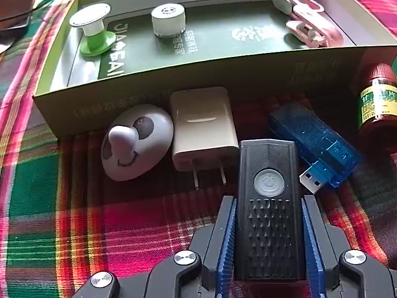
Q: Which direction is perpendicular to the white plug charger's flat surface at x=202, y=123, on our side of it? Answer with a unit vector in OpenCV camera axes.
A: (-0.08, -0.53, -0.85)
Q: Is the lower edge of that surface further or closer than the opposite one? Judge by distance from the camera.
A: Closer.
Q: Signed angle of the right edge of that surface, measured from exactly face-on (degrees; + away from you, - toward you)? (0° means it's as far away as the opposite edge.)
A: -5
